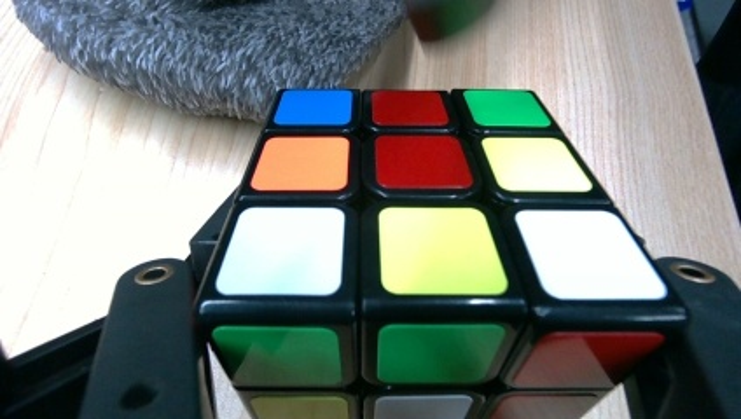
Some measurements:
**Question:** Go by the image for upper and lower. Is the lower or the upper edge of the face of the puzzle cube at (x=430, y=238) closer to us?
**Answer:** Lower.

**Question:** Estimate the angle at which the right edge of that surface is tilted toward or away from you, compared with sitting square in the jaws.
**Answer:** 0 deg.

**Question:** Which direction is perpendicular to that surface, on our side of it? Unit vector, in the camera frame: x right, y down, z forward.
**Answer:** (0.00, -0.67, -0.74)

